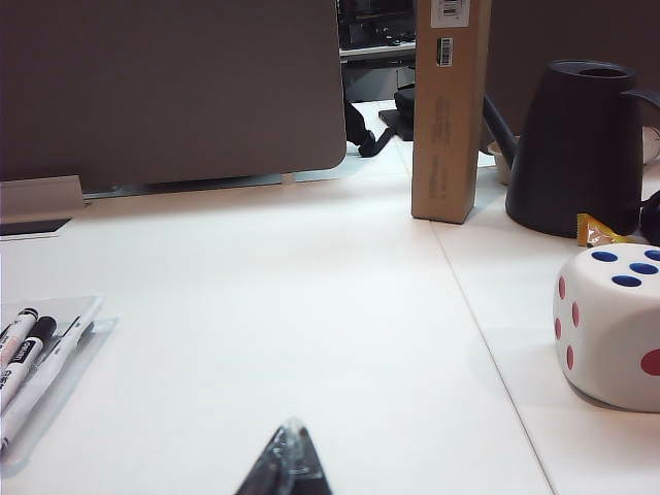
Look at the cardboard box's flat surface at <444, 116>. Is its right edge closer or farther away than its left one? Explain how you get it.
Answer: Normal (right, down, forward): (-0.46, 0.42, -0.79)
Result: closer
